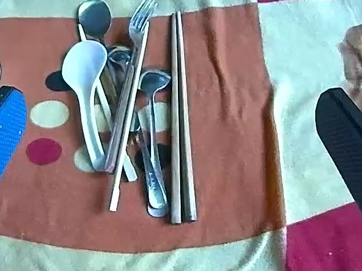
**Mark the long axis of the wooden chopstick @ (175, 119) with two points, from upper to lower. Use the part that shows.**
(173, 15) and (176, 223)

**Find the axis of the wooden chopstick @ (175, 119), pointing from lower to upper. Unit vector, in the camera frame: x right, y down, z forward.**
x=-0.02, y=-0.91, z=0.42

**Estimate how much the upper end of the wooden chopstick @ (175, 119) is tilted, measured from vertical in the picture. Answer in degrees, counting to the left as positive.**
1

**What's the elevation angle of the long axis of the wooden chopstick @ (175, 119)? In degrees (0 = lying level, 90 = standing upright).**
1°

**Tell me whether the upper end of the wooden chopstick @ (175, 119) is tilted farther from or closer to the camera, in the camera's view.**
farther

